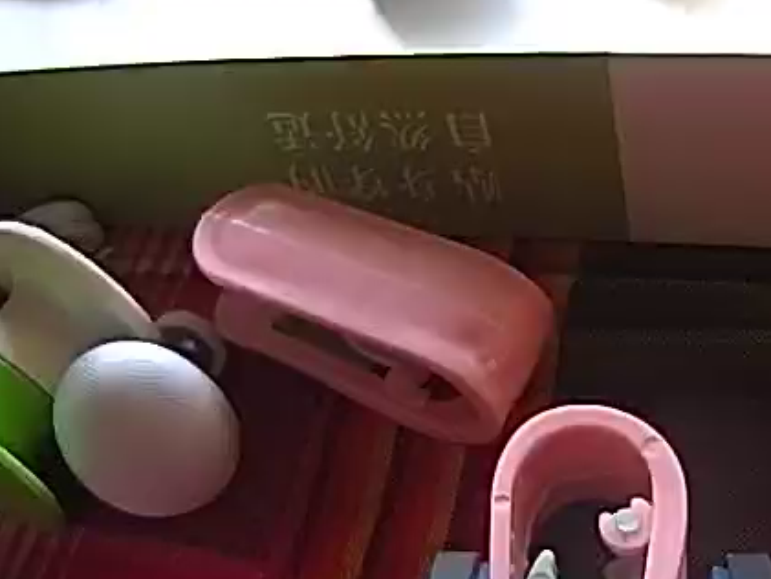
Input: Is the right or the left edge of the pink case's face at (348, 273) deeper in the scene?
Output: The left edge.
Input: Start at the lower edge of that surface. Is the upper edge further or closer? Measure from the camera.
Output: Further.
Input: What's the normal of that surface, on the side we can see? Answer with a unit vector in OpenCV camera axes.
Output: (-0.12, -0.57, -0.81)
